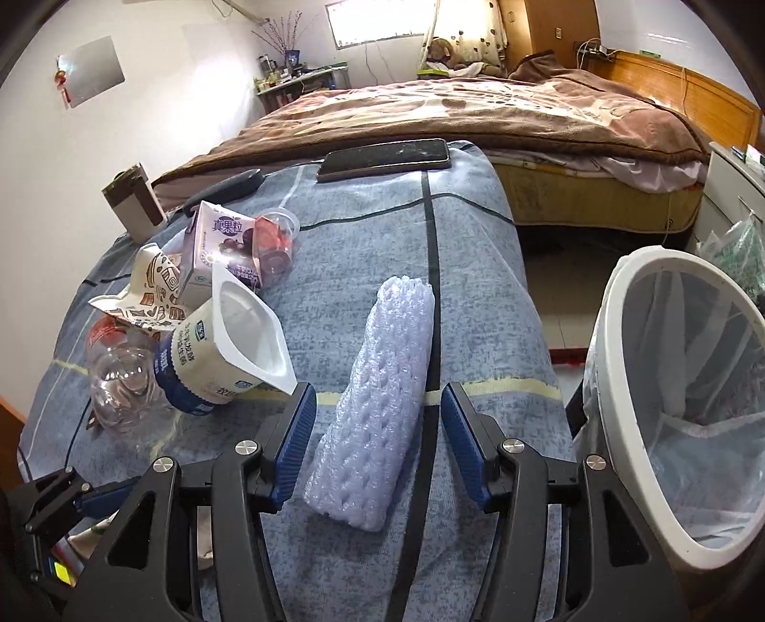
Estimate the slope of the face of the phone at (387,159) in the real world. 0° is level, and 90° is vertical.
5°
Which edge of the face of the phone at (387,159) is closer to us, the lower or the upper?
the lower edge
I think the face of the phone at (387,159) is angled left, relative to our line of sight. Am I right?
yes
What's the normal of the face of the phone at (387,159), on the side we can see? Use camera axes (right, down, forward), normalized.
(-0.17, -0.58, -0.79)
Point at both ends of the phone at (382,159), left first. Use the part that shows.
(315,171) and (449,152)
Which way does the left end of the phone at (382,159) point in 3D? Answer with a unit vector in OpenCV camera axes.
(-0.98, 0.07, 0.17)
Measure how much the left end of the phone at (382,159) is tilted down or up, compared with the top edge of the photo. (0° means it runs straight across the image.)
8° down
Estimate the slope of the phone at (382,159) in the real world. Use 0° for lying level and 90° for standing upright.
1°
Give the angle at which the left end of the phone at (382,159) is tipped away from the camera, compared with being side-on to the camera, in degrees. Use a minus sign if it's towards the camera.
7
